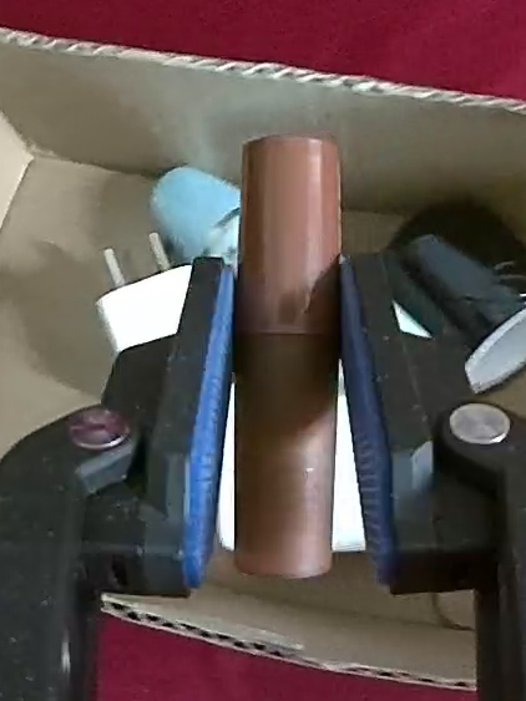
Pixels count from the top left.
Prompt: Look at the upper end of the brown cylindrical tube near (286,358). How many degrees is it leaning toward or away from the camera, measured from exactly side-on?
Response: Toward by 4 degrees.

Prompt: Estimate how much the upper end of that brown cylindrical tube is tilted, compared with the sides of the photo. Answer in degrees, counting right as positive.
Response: 1

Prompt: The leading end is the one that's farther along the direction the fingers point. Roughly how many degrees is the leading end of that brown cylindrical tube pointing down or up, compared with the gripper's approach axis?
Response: Up by 58 degrees.

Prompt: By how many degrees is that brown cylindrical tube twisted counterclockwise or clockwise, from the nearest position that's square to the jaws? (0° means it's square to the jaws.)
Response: Clockwise by 1 degree.

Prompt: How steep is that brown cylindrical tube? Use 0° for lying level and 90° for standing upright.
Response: 14 degrees.

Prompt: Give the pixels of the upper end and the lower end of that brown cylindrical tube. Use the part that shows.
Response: (291,135) and (280,578)

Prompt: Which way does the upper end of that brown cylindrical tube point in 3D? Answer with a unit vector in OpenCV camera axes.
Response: x=0.03, y=-1.00, z=-0.05

